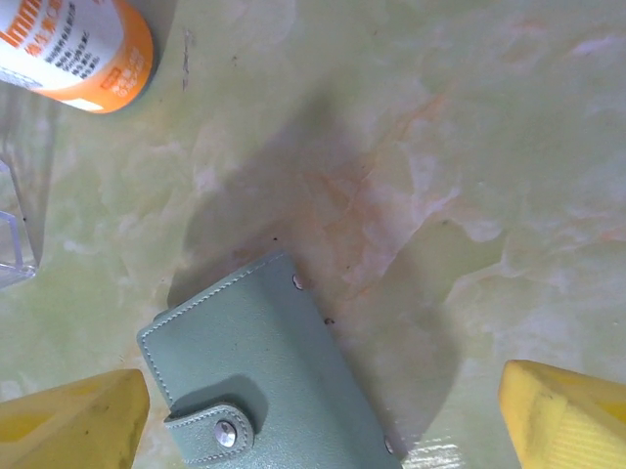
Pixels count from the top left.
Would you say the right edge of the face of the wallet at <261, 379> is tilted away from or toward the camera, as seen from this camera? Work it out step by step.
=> Normal (right, down, forward): [-0.18, -0.01, -0.98]
Result: toward the camera
